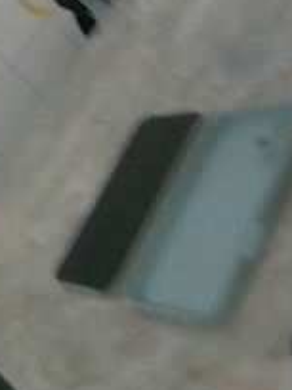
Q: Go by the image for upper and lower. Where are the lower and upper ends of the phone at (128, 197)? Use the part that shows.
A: (78, 293) and (178, 102)
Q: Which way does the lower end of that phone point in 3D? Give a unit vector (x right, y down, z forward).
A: x=-0.43, y=0.81, z=-0.39
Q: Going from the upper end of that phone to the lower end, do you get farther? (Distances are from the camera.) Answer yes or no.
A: no
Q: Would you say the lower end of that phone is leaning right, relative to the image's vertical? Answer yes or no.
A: no
